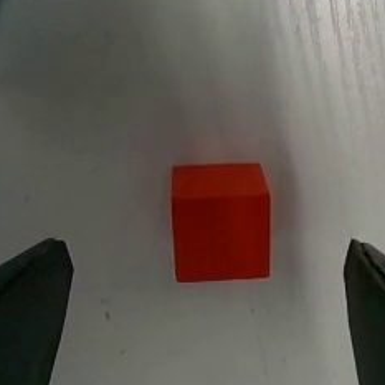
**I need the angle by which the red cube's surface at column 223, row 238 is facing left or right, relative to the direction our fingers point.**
5 degrees right.

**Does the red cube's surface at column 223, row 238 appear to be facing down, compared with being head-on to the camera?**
Yes.

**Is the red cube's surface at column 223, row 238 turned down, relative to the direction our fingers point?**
No.

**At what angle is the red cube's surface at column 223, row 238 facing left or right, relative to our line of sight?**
3 degrees right.

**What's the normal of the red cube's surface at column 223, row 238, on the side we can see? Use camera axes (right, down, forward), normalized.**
x=0.01, y=0.30, z=-0.95

